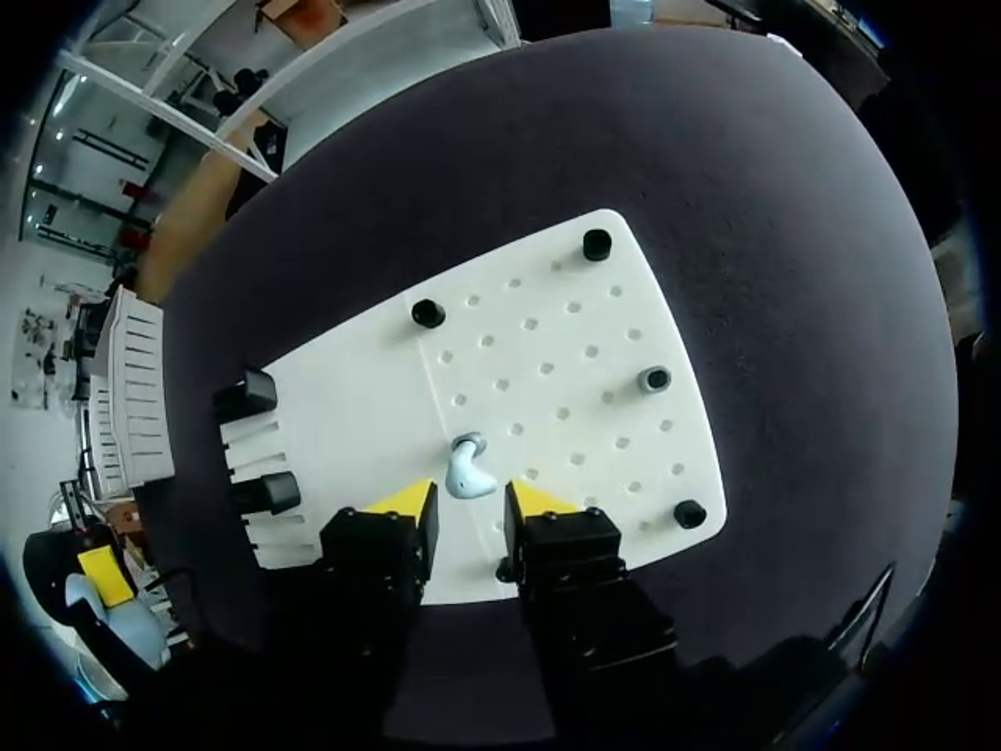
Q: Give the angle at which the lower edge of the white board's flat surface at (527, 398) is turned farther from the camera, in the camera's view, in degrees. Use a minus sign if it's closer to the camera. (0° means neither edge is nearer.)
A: 0
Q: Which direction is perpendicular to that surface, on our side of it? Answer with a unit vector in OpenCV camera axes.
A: (-0.21, -0.07, -0.97)
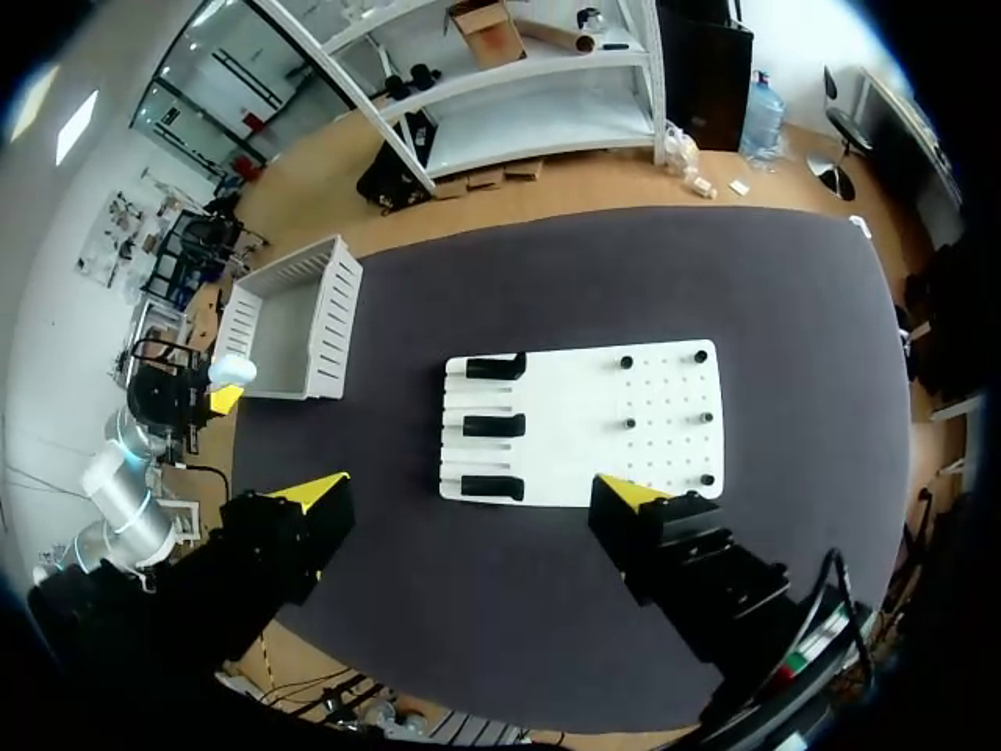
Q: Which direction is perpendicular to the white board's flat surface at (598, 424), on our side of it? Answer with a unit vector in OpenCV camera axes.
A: (-0.30, -0.22, -0.93)
